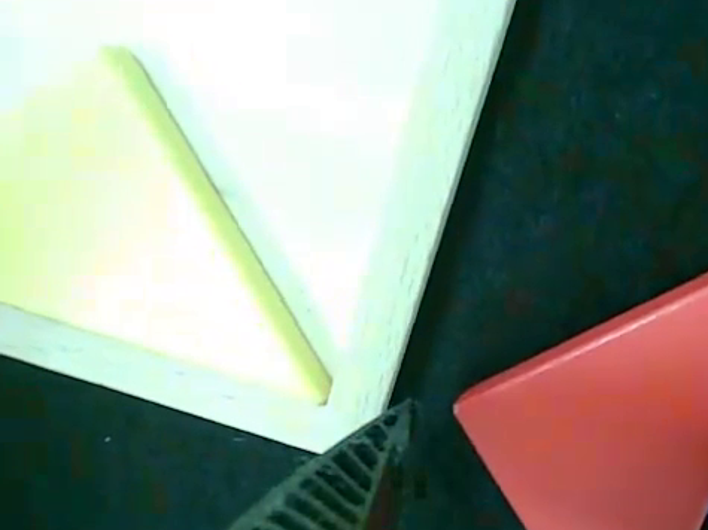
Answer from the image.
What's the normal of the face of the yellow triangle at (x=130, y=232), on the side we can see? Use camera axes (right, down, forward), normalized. [-0.21, 0.19, -0.96]
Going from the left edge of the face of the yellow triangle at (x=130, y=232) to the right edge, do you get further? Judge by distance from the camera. no
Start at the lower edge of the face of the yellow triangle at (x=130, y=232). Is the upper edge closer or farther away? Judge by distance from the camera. closer
